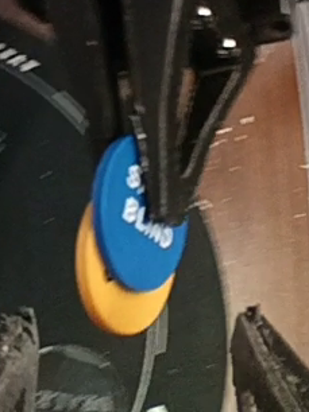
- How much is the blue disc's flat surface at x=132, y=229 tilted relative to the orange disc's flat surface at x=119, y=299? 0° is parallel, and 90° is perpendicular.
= 2°
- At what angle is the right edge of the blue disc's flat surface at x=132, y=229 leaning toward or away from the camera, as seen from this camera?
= 55° away
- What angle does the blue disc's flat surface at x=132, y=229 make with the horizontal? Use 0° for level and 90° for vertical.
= 45°
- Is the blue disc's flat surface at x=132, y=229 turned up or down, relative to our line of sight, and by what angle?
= 3° down
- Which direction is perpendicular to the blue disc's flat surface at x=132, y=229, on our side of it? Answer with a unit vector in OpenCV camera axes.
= [0.84, -0.01, -0.54]
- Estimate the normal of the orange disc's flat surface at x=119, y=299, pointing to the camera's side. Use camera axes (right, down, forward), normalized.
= [0.82, 0.00, -0.57]
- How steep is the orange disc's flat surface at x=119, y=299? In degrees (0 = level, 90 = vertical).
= 43°
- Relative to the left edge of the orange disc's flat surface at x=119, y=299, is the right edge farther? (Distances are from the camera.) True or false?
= true
